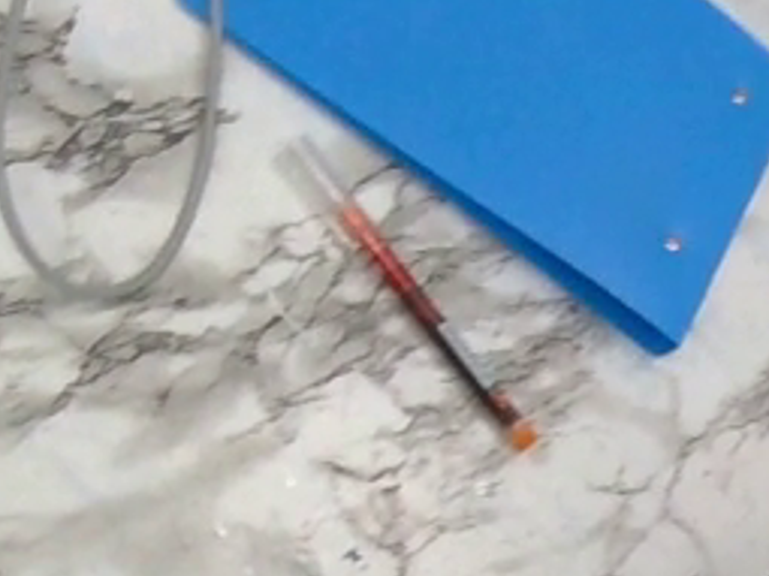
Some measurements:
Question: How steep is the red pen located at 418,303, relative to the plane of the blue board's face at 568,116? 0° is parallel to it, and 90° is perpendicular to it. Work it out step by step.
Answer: Ends: upper 293,142; lower 530,447
Axis, lower to upper (right, down, forward): [-0.61, -0.78, 0.14]
Other normal: [0.23, -0.39, -0.89]
Result: 2°

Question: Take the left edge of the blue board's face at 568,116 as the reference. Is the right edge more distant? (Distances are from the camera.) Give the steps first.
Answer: Normal (right, down, forward): [0.23, -0.39, -0.89]
Result: Yes

